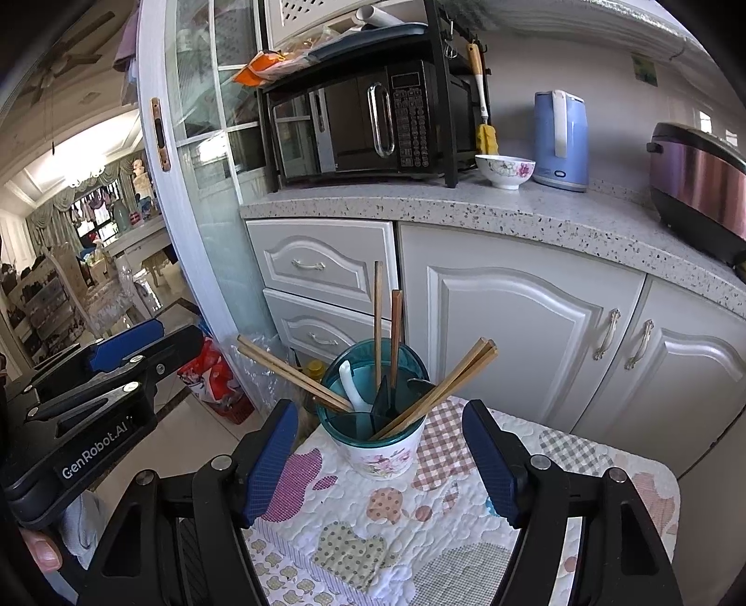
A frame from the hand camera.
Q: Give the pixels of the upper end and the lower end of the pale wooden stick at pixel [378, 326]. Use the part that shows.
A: [378, 260] and [377, 392]
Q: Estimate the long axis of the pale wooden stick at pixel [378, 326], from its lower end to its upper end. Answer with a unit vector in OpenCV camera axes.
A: x=0.00, y=-0.99, z=-0.11
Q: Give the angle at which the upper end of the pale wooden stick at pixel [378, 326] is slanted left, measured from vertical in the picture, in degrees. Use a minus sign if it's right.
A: 0
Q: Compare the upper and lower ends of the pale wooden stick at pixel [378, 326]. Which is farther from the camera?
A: Lower.
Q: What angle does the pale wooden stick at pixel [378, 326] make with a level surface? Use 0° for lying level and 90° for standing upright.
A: 63°.
